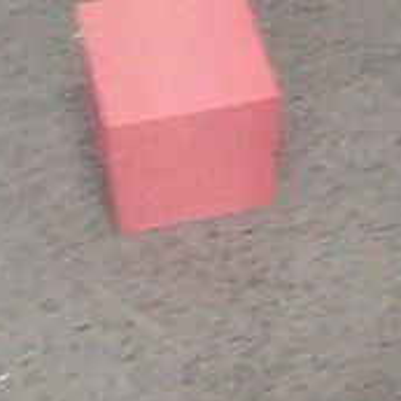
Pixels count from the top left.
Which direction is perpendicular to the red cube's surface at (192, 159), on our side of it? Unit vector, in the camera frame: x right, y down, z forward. [0.20, 0.76, -0.62]
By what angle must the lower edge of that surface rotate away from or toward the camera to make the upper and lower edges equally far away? Turn it 49 deg toward the camera
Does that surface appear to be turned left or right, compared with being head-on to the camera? Right
